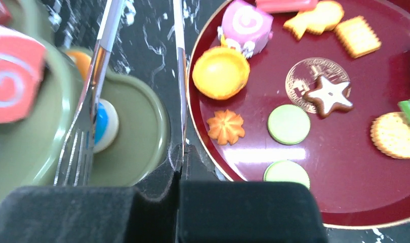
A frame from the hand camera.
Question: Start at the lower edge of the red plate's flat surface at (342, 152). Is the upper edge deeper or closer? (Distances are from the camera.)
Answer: deeper

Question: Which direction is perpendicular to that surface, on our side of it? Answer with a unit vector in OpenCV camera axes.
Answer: [-0.11, -0.27, -0.96]

